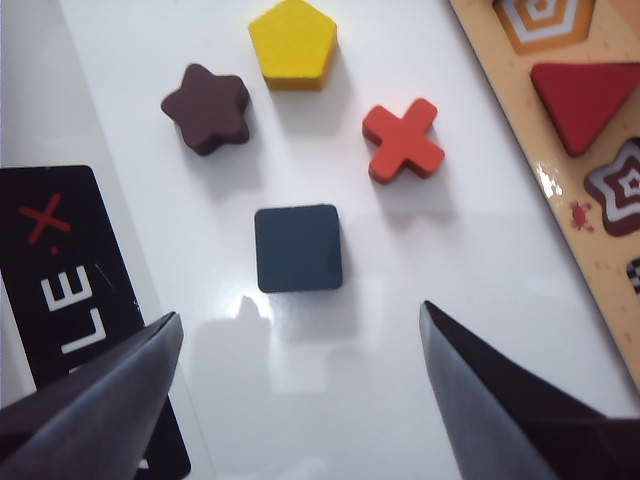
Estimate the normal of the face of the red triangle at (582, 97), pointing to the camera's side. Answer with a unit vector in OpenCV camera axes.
(-0.39, 0.10, -0.91)

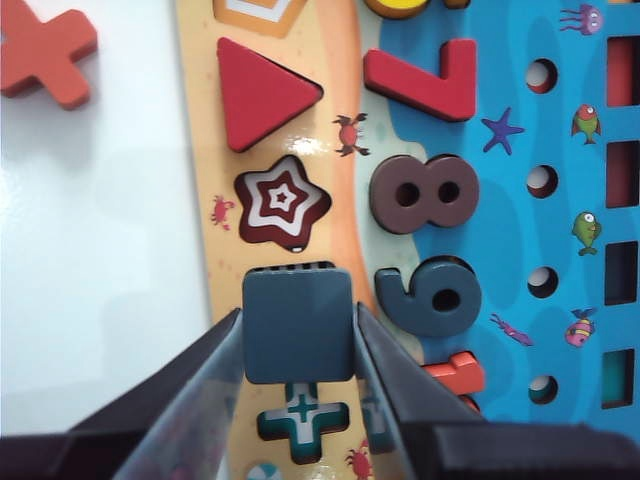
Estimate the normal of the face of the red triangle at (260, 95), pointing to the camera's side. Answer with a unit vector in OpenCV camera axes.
(0.07, 0.17, -0.98)

